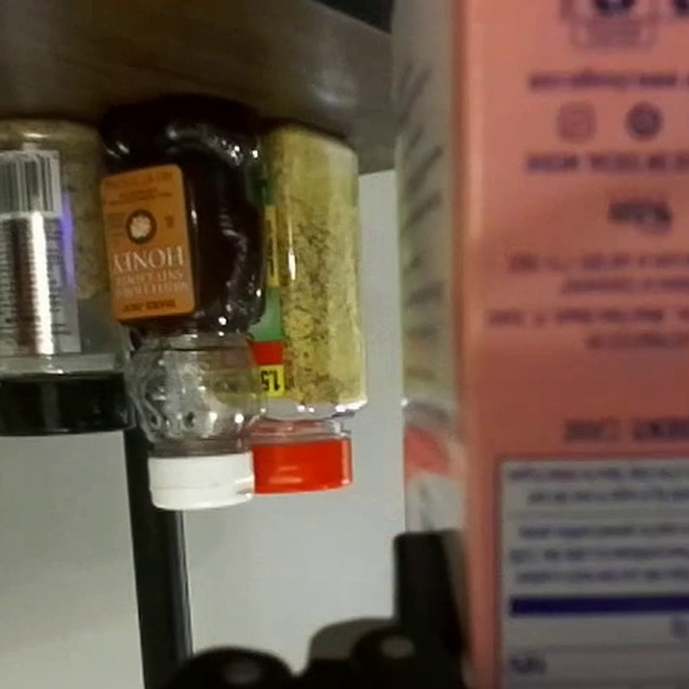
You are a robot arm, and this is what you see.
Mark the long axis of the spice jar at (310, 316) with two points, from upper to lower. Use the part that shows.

(314, 126) and (305, 494)

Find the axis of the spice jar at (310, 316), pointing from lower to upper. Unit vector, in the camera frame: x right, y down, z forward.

(0.03, -1.00, 0.04)

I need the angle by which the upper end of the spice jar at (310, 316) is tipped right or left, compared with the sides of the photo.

Right by 1°.

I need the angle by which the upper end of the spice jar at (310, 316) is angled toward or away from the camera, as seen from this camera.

Away by 4°.

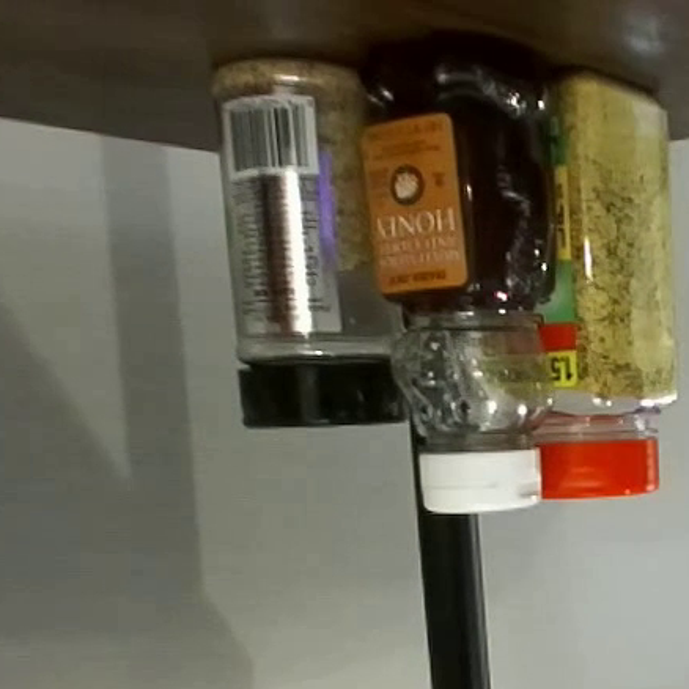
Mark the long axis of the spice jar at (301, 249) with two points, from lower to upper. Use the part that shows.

(324, 425) and (276, 58)

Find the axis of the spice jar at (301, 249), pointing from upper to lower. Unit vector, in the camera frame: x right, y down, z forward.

(0.09, 1.00, 0.01)

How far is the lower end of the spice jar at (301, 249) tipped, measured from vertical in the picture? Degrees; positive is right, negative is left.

7

